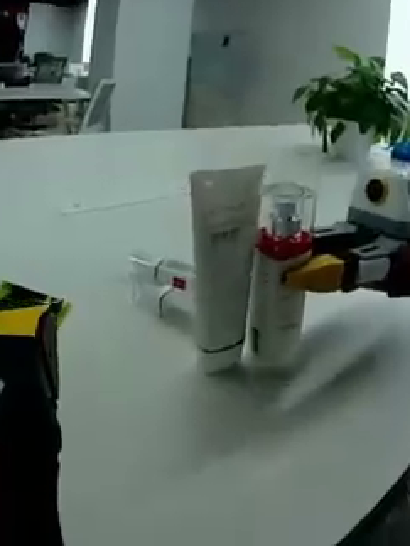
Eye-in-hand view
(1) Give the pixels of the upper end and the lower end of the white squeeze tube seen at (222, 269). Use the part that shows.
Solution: (229, 163) and (217, 373)
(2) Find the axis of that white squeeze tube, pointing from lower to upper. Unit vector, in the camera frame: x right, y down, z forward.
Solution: [0.04, -0.85, -0.52]
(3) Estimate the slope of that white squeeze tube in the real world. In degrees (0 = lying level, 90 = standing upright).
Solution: 88 degrees.
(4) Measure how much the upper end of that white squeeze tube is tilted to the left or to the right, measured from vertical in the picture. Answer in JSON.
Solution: {"direction": "right", "degrees": 3}
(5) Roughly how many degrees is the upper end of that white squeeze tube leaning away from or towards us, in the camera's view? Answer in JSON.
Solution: {"direction": "towards", "degrees": 34}
